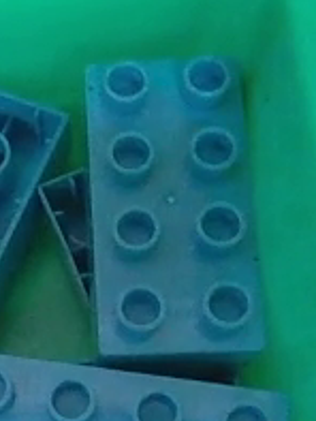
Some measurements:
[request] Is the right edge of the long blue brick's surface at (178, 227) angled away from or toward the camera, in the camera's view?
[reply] Away from the camera
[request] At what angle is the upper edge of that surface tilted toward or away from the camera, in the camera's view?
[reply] 21° away from the camera
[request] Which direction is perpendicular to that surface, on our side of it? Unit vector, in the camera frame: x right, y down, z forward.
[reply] (0.12, -0.37, -0.92)
